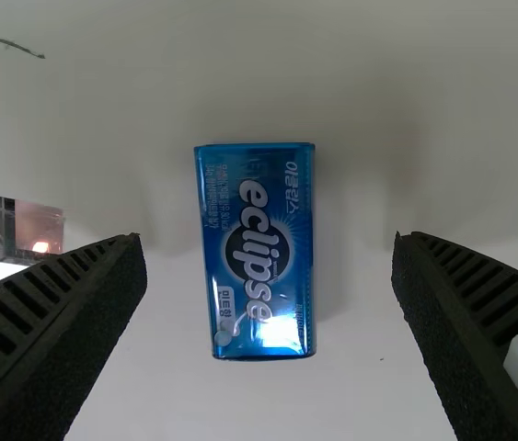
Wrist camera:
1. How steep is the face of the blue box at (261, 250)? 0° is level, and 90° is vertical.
2 degrees
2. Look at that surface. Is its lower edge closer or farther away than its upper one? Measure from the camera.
farther away
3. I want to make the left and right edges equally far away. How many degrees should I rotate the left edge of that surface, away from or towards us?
turn it 4 degrees towards us
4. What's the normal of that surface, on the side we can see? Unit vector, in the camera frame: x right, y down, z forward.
x=-0.07, y=0.21, z=-0.97
